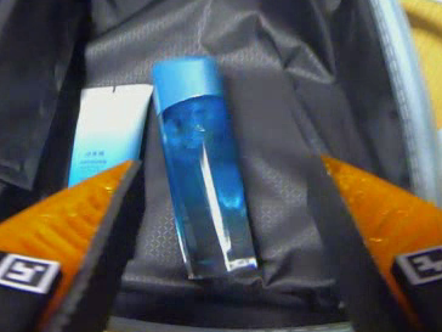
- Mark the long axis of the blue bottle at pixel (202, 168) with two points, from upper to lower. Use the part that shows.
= (182, 57) and (225, 277)
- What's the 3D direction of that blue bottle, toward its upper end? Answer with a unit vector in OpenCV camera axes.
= x=-0.17, y=-0.98, z=0.09
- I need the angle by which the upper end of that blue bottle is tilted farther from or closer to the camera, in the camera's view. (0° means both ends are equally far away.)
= 6 deg farther.
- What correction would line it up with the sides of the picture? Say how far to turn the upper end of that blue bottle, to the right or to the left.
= Turn it 11 deg right.
